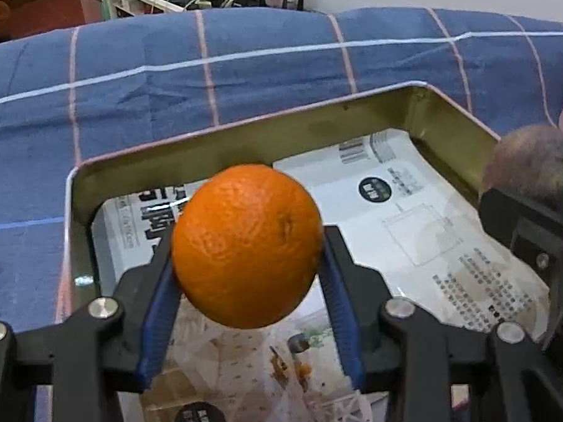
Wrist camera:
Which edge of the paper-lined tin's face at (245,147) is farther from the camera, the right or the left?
right
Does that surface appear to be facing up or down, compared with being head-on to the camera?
down
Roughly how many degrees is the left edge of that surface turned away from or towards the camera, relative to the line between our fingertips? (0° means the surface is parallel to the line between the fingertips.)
20° towards
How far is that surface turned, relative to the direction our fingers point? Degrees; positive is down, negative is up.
27
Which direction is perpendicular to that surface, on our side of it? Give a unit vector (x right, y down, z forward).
[0.40, 0.75, -0.53]
